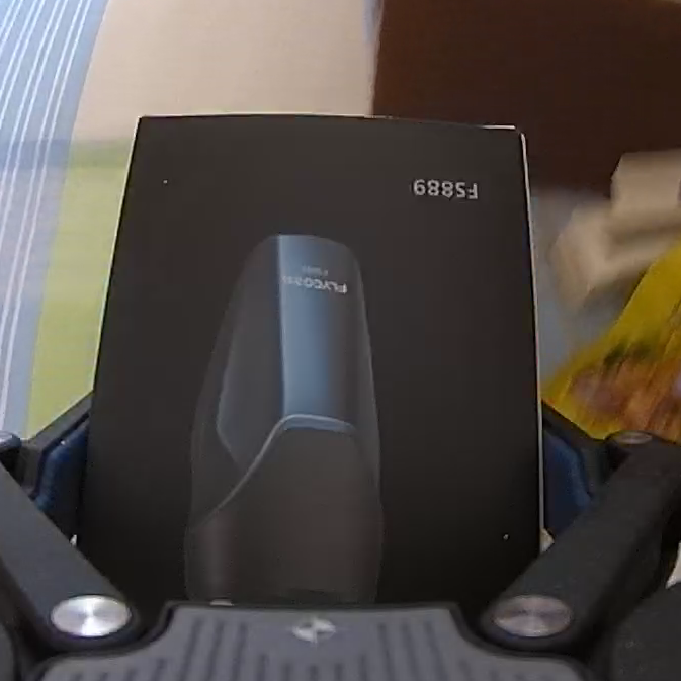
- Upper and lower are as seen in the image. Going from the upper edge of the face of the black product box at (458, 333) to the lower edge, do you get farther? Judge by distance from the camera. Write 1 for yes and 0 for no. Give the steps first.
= Normal (right, down, forward): [0.02, -0.25, -0.97]
Result: 0
